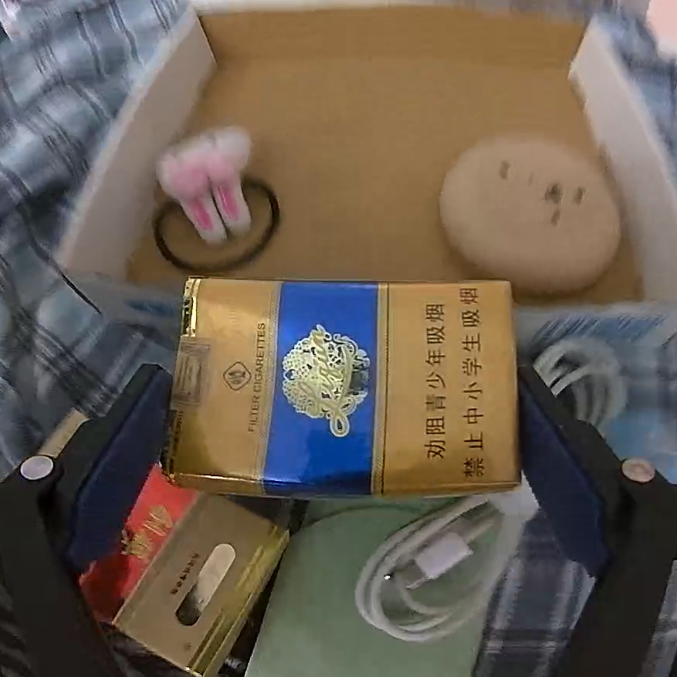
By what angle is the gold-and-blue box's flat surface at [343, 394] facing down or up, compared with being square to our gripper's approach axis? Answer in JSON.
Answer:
{"direction": "up", "degrees": 44}
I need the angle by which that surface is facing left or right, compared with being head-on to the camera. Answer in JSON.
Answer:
{"direction": "left", "degrees": 6}
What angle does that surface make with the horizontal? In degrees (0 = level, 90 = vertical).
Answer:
5 degrees
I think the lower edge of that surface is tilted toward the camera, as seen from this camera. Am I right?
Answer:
yes
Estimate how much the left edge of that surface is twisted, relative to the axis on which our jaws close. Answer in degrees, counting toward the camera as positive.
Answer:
-7
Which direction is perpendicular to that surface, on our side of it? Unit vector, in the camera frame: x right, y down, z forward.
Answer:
x=-0.11, y=-0.30, z=-0.95
